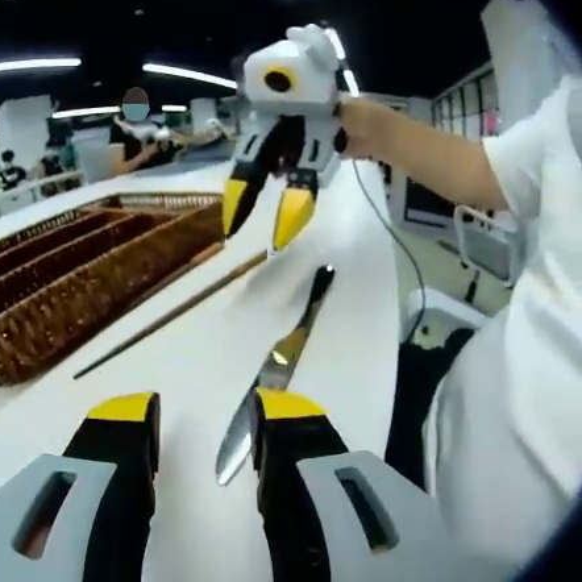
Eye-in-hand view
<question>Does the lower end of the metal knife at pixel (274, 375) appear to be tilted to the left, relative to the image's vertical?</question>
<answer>Yes.</answer>
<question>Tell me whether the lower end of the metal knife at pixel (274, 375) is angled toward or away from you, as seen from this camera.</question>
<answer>Toward me.</answer>
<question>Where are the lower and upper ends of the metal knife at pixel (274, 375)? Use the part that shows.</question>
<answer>(204, 475) and (331, 265)</answer>
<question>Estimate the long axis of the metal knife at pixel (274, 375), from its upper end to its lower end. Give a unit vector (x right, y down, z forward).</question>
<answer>[-0.33, 0.48, -0.81]</answer>
